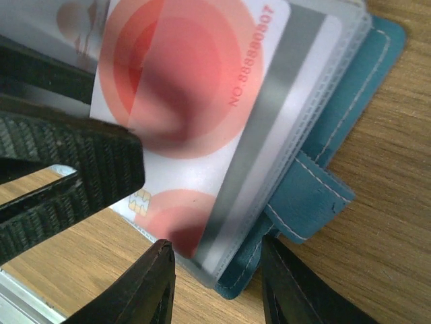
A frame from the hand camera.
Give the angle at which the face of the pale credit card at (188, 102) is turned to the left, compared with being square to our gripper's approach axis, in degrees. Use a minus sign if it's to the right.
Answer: 22
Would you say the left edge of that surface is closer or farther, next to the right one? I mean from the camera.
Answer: Farther
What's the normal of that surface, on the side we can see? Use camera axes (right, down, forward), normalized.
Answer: [-0.37, 0.22, -0.90]
